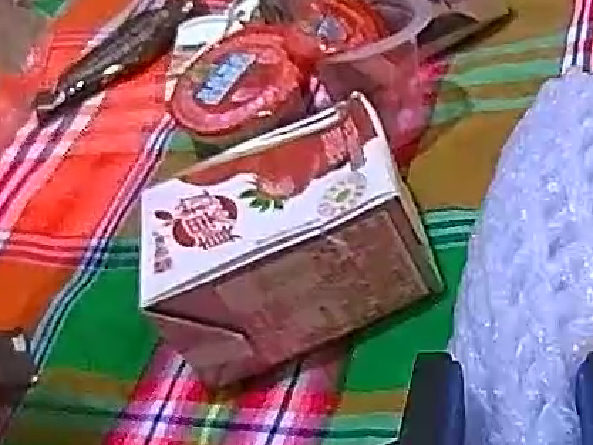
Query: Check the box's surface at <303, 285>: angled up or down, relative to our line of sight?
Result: down
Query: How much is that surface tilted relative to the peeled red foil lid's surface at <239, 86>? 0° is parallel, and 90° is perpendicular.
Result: 79°
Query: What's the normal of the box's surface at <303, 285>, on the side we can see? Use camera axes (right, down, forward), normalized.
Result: (0.12, 0.55, -0.82)
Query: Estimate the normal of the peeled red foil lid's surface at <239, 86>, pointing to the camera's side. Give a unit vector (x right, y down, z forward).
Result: (-0.38, -0.61, -0.69)
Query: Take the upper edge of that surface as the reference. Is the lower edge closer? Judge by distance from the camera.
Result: yes
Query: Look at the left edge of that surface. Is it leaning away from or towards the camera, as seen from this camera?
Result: away
